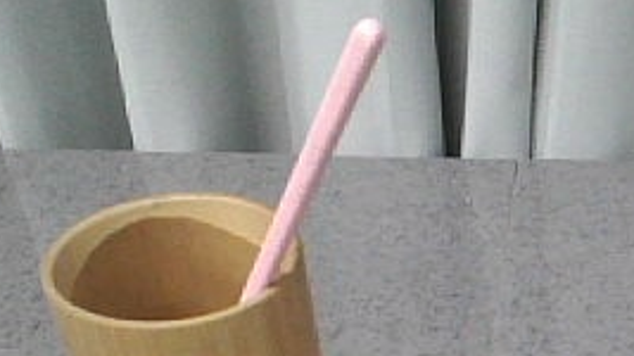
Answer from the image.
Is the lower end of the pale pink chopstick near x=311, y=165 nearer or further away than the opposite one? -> Further away.
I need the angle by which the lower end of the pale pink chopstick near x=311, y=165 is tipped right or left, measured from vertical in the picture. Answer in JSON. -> {"direction": "left", "degrees": 24}
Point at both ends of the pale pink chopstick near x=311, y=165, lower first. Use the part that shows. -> x=249, y=305 and x=375, y=19
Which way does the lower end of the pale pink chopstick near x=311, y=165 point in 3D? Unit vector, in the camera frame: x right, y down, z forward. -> (-0.34, 0.71, 0.62)
